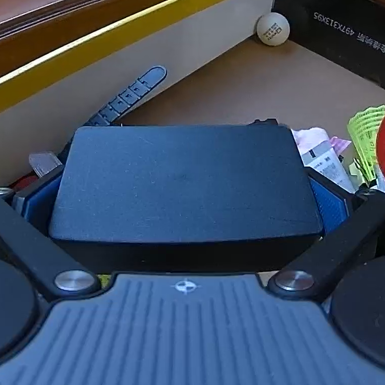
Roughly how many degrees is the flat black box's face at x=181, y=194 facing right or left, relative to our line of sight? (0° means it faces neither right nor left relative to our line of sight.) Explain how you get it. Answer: Normal (right, down, forward): [0.01, -0.60, -0.80]
Result: 0°.
